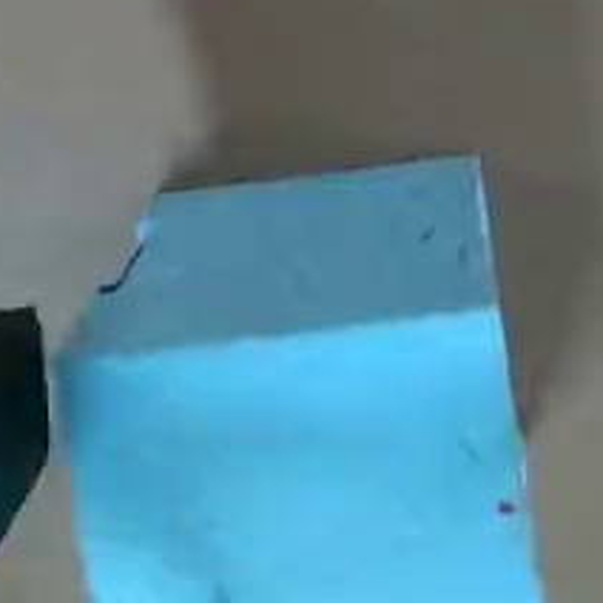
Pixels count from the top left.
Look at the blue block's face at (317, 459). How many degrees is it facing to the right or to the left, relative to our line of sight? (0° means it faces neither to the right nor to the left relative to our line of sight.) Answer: 5° left
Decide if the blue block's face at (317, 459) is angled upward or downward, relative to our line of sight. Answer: Down
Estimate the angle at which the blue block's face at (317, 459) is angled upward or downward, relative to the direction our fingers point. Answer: 4° up
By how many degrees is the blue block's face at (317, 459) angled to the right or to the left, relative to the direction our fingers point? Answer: 2° right
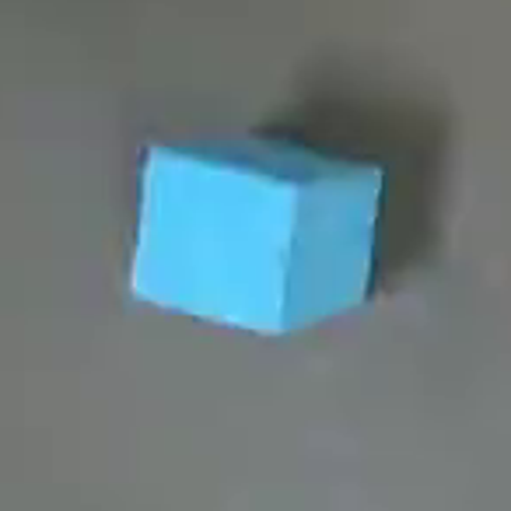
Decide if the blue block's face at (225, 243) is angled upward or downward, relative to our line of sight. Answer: Down
